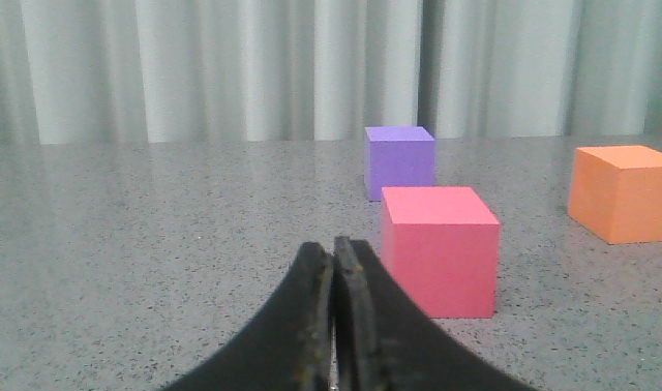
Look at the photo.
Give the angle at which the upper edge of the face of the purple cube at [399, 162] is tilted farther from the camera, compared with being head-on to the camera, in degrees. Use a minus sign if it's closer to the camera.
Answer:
-20
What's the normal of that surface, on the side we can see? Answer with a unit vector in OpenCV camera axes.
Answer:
[0.03, 0.39, -0.92]
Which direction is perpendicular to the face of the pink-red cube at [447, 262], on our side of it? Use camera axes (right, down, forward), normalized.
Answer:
[-0.02, 0.38, -0.93]
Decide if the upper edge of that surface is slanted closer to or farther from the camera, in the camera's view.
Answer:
closer
